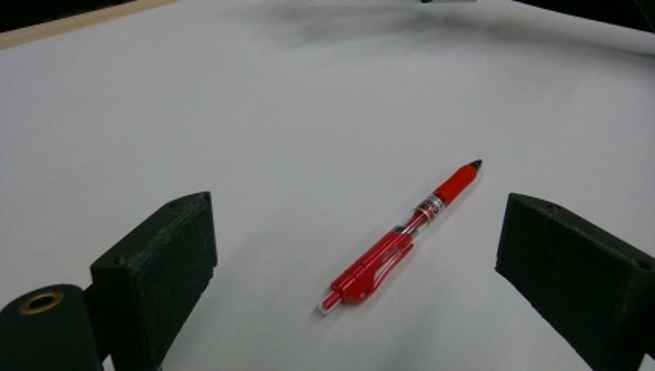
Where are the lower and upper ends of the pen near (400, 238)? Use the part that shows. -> (324, 316) and (478, 158)
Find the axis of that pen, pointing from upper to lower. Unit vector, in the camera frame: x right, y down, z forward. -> (-0.69, 0.51, -0.52)
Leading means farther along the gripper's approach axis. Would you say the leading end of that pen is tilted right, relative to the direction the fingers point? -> Yes
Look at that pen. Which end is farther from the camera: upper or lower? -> The upper end
